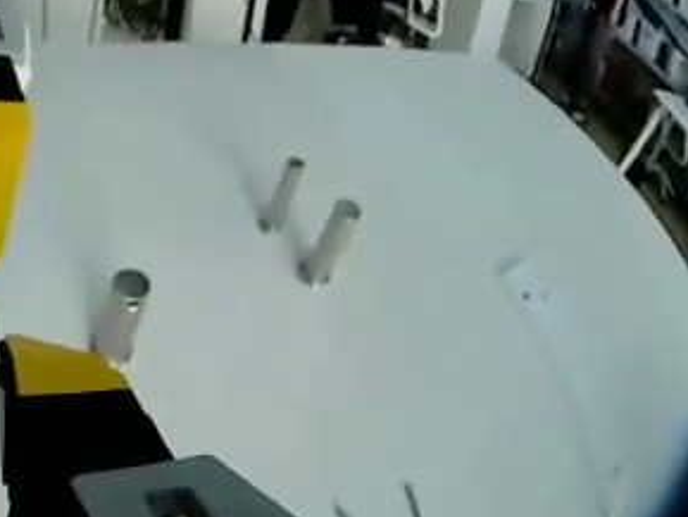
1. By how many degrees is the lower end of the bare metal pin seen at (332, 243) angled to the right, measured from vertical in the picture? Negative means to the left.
-29
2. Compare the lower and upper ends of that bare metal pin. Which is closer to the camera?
Upper
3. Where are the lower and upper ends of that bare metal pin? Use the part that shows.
(308, 284) and (353, 201)
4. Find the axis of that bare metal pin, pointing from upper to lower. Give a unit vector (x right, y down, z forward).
(-0.42, 0.68, 0.60)
